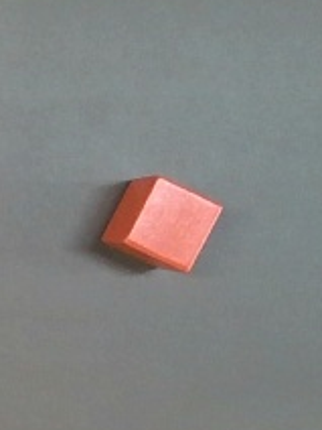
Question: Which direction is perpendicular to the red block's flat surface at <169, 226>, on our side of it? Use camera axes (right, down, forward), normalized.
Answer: x=0.41, y=-0.02, z=-0.91

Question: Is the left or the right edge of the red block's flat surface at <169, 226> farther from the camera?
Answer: the right edge

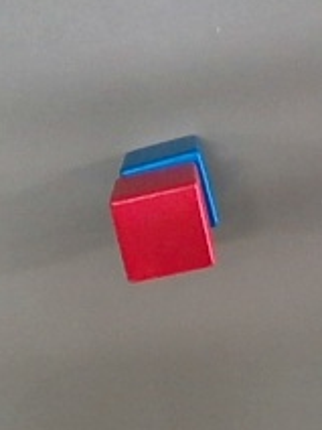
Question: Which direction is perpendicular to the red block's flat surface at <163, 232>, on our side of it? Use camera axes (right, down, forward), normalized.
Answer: x=0.01, y=0.31, z=-0.95

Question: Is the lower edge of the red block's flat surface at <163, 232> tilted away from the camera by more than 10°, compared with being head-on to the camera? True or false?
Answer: true

